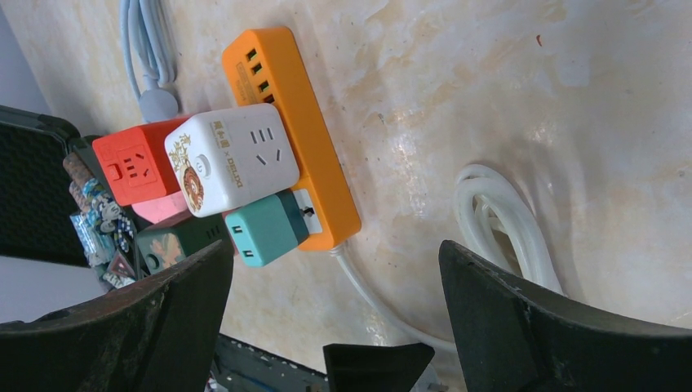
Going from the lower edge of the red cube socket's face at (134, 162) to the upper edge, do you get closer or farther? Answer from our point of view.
closer
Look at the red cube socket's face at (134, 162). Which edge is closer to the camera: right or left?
right
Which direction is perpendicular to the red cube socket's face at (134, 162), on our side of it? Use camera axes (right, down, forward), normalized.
x=-0.27, y=0.30, z=-0.92
